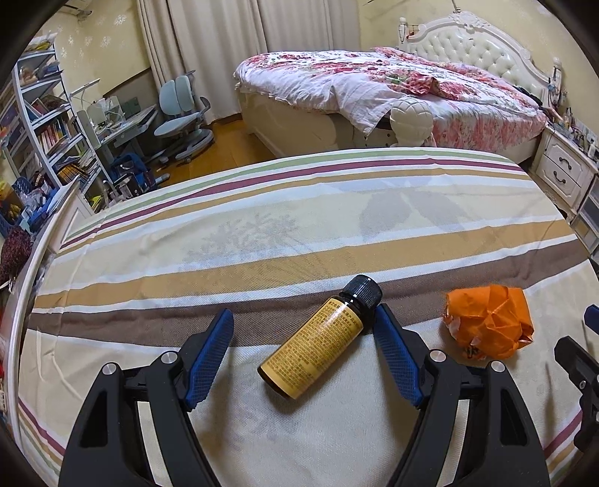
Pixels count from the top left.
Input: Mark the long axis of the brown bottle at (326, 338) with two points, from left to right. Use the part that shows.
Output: (271, 387) and (377, 283)
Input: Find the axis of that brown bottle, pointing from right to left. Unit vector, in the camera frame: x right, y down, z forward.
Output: (-0.72, 0.53, -0.45)
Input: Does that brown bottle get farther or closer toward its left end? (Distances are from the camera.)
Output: closer
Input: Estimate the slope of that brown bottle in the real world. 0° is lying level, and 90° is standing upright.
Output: 6°
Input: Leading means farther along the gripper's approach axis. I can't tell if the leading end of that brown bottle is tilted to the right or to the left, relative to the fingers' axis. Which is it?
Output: to the right
